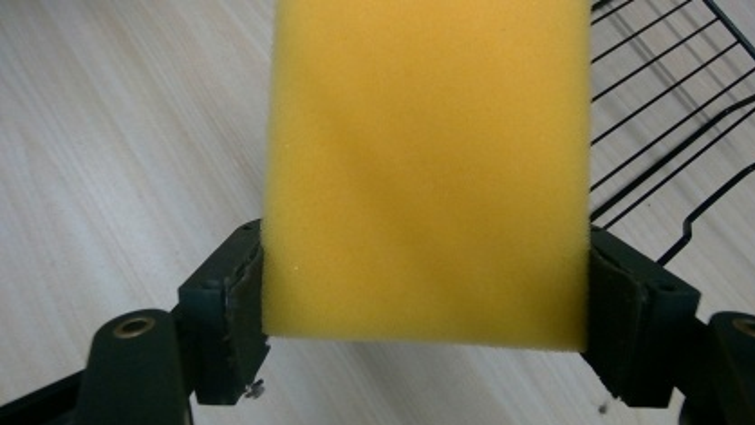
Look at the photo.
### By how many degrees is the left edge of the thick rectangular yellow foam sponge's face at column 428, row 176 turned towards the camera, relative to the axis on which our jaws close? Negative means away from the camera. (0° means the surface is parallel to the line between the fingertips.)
-2

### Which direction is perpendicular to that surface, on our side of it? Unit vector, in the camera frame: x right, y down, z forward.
(-0.05, -0.02, -1.00)

